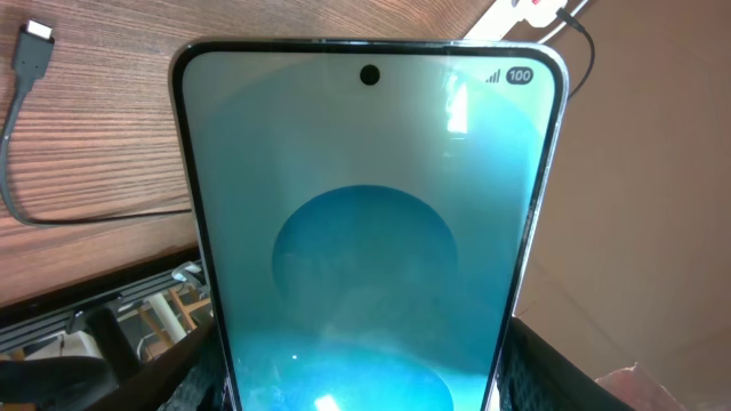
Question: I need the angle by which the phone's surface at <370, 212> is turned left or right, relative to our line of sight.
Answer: 0°.

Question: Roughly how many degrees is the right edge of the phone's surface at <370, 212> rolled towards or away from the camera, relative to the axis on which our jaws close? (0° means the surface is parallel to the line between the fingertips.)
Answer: 0°.

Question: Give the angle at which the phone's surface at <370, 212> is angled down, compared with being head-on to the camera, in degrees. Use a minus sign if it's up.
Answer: 23

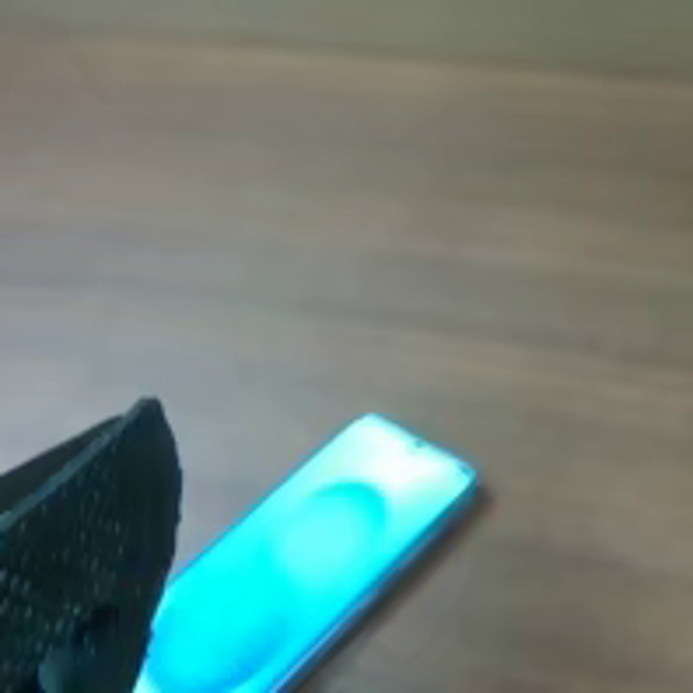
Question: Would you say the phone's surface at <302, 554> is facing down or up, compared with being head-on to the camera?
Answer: Up.

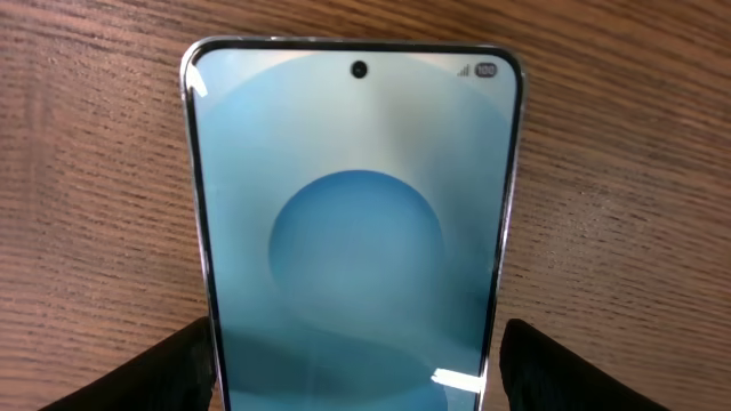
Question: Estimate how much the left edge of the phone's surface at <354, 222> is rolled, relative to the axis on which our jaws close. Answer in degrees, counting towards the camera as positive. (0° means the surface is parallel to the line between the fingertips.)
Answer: 3

